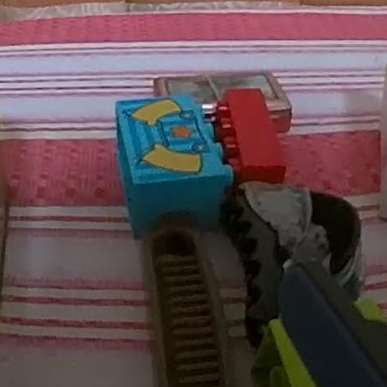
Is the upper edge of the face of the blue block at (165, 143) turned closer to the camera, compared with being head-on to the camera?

no

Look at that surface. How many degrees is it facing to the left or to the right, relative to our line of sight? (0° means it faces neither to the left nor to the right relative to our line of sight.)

4 deg right

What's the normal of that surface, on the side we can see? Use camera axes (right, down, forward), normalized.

[0.08, -0.75, -0.66]

